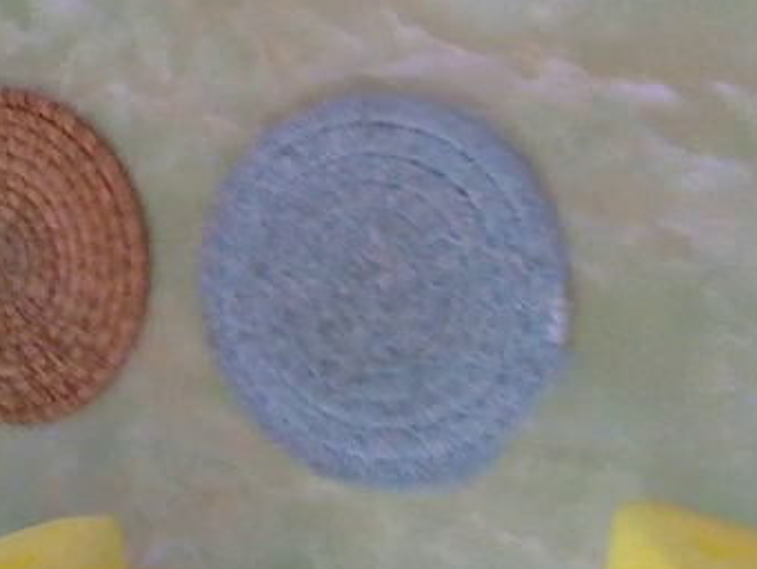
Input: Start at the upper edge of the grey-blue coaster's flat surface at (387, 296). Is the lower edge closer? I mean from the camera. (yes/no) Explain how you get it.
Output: Normal (right, down, forward): x=-0.24, y=0.16, z=-0.96
Result: no
